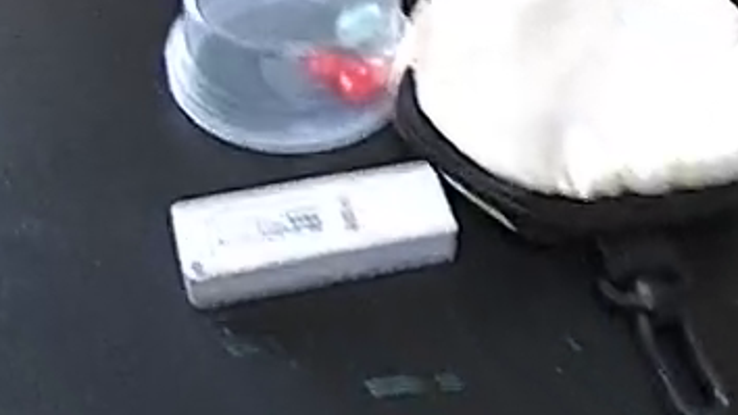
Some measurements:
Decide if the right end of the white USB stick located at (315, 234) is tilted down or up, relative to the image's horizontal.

up

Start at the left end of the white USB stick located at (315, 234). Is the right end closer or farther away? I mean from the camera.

farther away

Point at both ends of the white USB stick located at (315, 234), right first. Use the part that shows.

(451, 205) and (179, 264)

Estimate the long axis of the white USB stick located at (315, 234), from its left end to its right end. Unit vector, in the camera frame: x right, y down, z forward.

[0.96, -0.19, 0.19]

